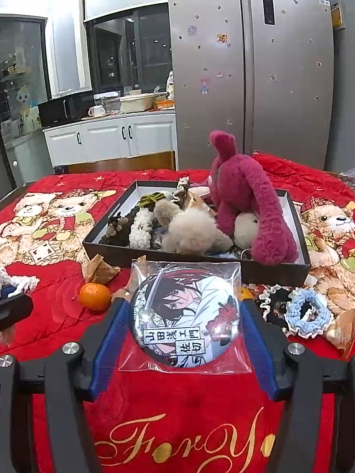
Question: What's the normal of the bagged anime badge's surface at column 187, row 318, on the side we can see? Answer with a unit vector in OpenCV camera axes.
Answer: (-0.06, -0.53, -0.84)

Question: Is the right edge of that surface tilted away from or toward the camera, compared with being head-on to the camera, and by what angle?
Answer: 1° toward

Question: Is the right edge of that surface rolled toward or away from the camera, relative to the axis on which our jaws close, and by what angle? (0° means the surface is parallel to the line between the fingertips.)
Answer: 2° toward

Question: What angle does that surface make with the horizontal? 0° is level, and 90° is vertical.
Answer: 21°

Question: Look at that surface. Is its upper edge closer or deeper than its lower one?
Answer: deeper

